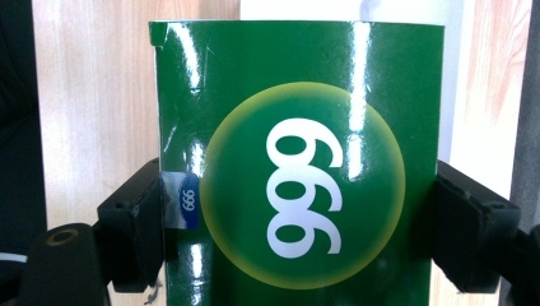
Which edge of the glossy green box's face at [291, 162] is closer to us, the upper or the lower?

The upper edge

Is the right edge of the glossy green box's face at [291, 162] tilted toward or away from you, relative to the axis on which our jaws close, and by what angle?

1 degree away from me

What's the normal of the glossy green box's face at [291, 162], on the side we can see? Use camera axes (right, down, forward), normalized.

[0.03, 0.12, -0.99]

